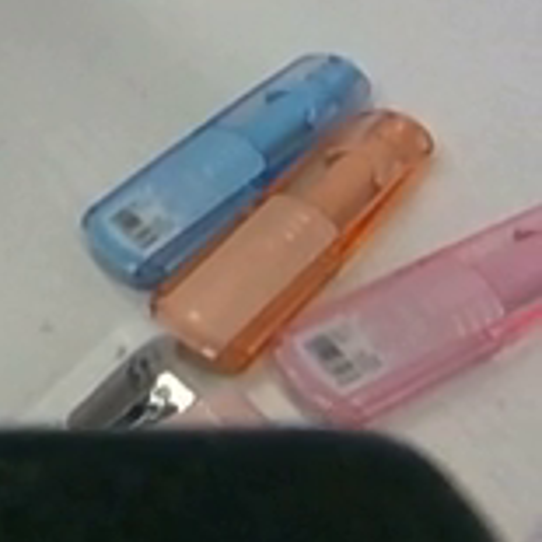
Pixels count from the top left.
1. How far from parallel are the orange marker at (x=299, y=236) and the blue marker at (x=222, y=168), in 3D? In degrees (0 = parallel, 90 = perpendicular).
5 deg.
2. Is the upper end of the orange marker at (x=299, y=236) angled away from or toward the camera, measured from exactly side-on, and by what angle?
21 deg away.
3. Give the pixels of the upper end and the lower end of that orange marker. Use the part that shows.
(x=414, y=120) and (x=189, y=346)
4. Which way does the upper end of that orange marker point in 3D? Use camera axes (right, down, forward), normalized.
x=0.63, y=-0.70, z=0.34
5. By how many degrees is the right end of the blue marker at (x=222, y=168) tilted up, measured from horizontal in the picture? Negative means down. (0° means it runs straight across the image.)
39
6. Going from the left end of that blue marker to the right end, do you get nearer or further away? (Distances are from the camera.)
Further away.
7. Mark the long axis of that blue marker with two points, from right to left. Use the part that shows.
(x=348, y=63) and (x=102, y=266)
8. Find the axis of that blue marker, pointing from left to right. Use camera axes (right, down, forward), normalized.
x=0.69, y=-0.65, z=0.31
